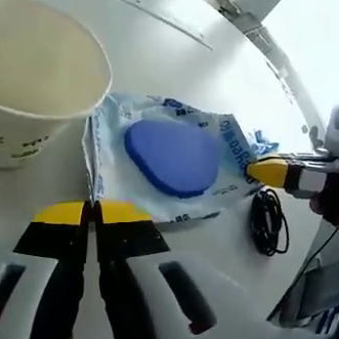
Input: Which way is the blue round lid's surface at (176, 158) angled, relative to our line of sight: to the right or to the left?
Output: To the right.
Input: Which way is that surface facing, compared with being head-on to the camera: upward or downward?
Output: Upward.
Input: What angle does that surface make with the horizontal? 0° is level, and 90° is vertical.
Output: 5°.
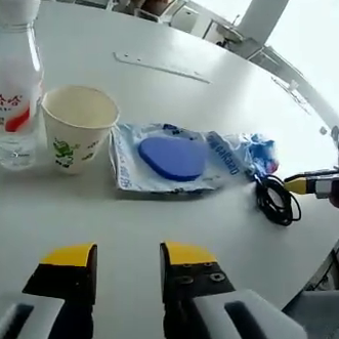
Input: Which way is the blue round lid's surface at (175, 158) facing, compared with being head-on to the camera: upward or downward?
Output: Upward.
